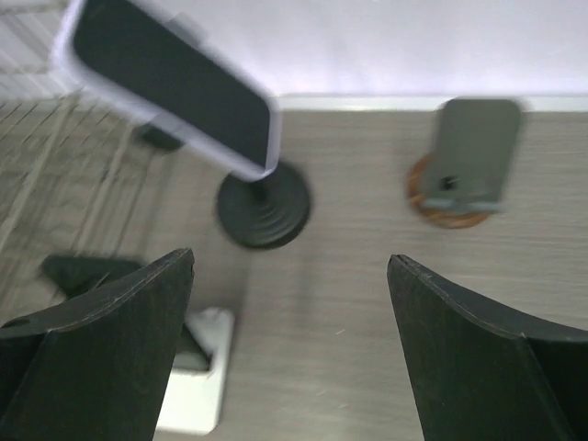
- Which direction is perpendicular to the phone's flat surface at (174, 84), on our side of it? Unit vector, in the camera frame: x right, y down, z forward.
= (0.76, -0.17, -0.63)
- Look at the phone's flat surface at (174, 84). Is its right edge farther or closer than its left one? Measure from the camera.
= Farther
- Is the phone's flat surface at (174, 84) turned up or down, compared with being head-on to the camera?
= Up
